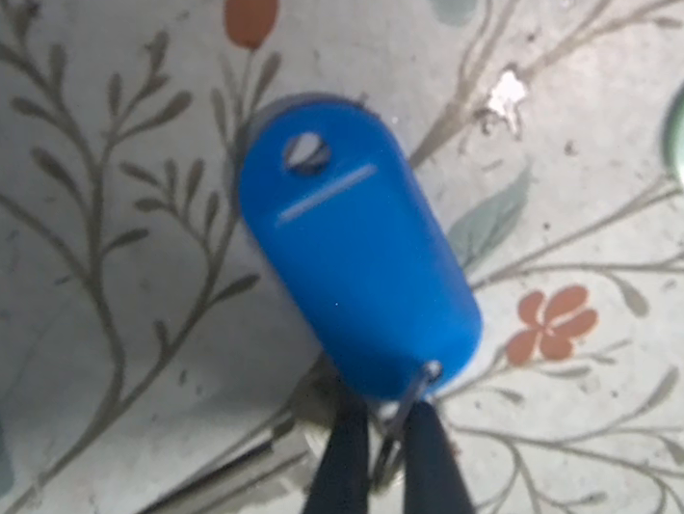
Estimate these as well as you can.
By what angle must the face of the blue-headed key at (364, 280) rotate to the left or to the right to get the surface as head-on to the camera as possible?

turn it 6° left

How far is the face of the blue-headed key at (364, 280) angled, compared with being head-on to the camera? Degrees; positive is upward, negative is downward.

-34

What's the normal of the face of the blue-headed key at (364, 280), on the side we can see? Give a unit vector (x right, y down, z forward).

x=0.06, y=0.53, z=-0.84

